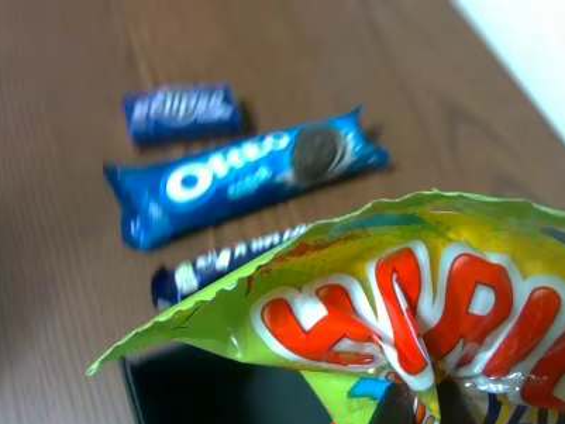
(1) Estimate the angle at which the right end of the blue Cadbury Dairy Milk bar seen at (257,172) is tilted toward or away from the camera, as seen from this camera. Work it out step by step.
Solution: Ends: right (381,133); left (115,218)
Axis, left to right (right, down, forward): x=0.92, y=-0.35, z=0.17
Result: 9° away
